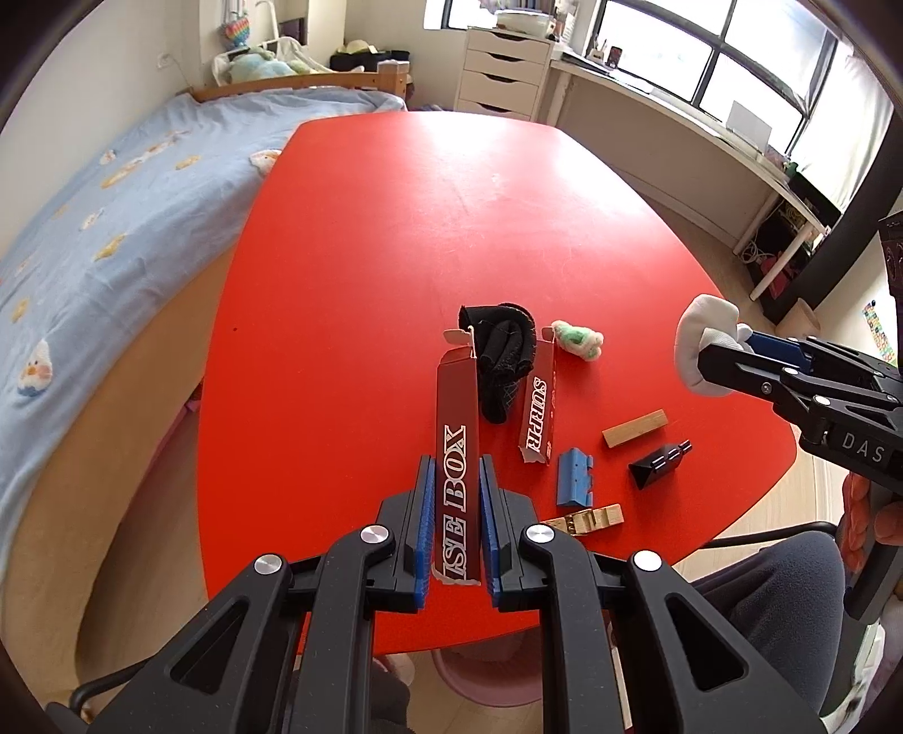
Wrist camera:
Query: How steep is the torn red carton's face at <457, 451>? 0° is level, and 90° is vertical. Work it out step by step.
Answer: Normal (right, down, forward): x=-0.30, y=-0.47, z=-0.83
Up: x=0.12, y=-0.55, z=-0.83
Result: 25 deg.
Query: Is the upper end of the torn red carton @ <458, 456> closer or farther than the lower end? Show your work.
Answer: Ends: upper <457, 328>; lower <459, 584>
Axis, lower to upper (right, down, forward): x=0.00, y=-0.87, z=0.49
Result: Farther.
